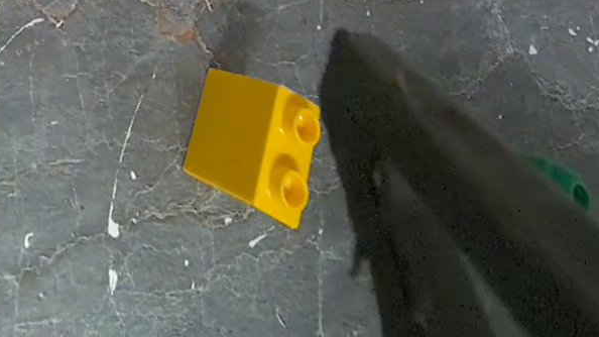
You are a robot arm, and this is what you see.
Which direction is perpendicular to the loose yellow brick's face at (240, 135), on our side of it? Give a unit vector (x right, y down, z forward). (-0.73, -0.26, -0.63)
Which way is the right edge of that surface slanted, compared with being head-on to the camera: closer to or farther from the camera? closer to the camera
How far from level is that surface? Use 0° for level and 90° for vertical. 89 degrees
